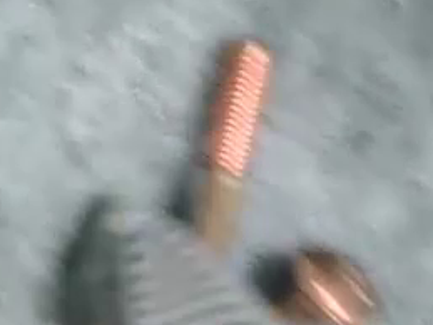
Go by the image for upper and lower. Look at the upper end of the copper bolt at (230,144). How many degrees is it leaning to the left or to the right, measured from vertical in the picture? 10 degrees right
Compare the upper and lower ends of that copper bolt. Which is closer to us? Upper
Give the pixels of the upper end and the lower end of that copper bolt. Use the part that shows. (248,40) and (212,249)
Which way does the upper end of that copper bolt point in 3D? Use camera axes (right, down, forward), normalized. [0.16, -0.92, -0.35]
